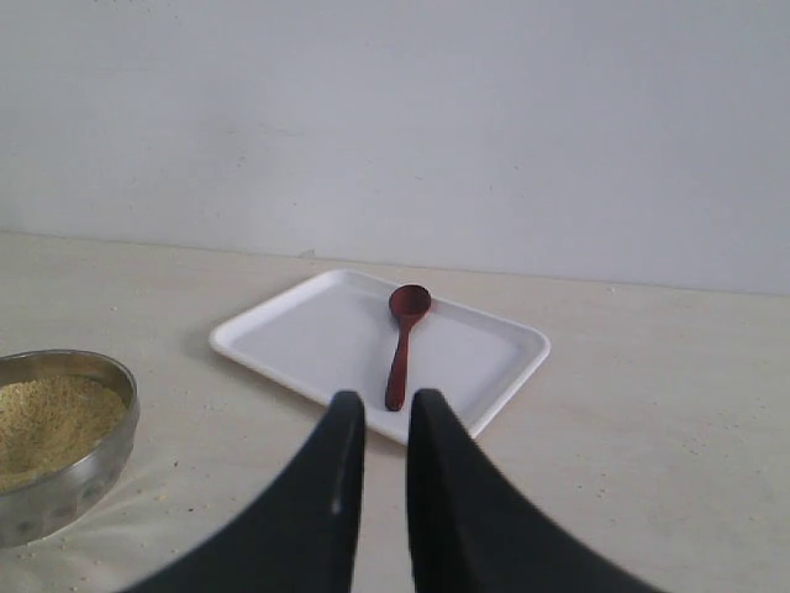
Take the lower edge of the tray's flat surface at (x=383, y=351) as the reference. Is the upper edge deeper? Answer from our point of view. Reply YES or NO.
YES
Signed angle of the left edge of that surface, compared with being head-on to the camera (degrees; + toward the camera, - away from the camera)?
0
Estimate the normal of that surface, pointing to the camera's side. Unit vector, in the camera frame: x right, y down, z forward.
[0.01, -0.88, -0.47]
